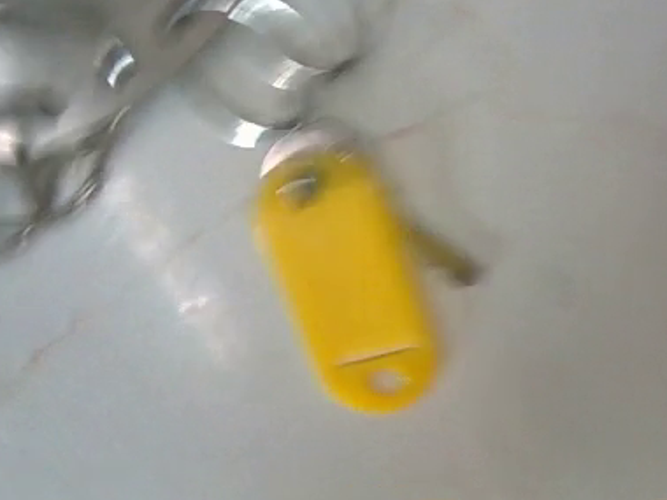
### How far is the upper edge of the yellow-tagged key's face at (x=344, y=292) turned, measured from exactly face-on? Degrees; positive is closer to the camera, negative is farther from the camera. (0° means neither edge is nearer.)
22

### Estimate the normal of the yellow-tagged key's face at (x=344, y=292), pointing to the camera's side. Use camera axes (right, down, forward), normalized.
(-0.14, 0.32, -0.93)

